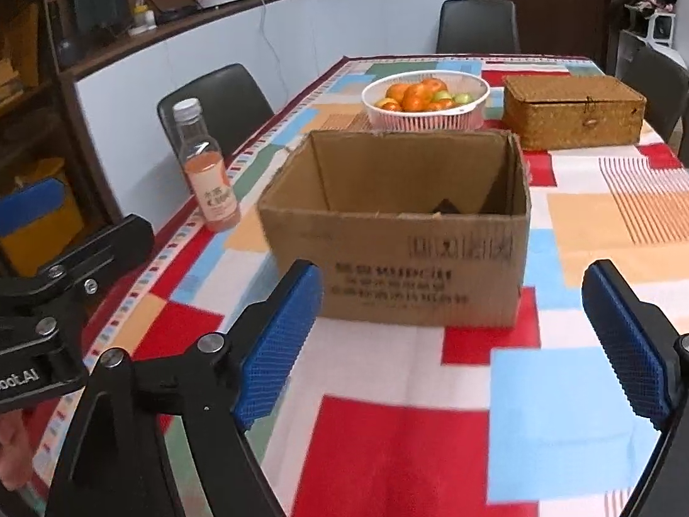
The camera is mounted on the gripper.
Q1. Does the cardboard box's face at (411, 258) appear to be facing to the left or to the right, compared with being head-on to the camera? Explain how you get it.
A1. Normal (right, down, forward): x=-0.28, y=0.71, z=-0.65
Result: To the left

